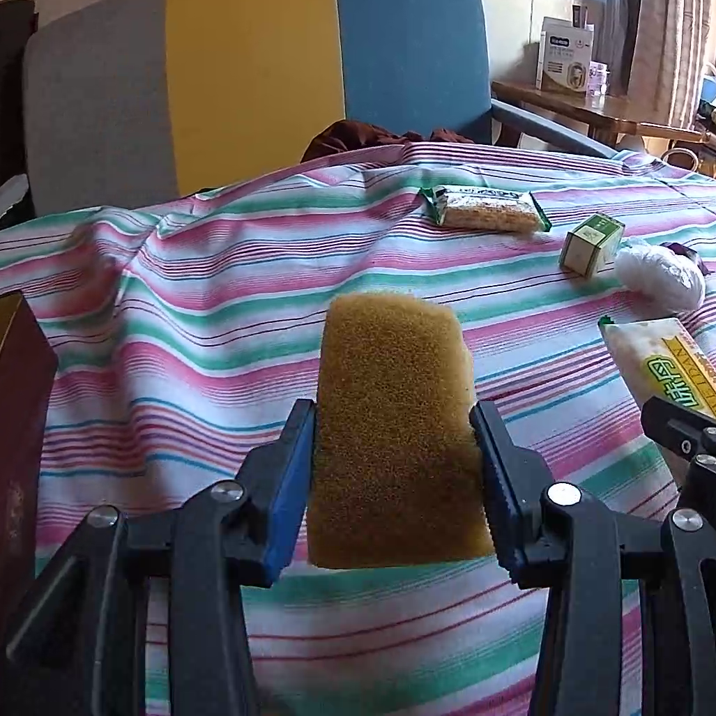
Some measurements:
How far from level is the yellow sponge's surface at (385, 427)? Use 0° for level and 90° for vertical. 25°
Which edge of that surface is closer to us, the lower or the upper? lower
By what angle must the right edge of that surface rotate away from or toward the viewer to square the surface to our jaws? turn it away from the viewer by 2°
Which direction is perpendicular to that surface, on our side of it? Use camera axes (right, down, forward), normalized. x=-0.10, y=-0.39, z=-0.92
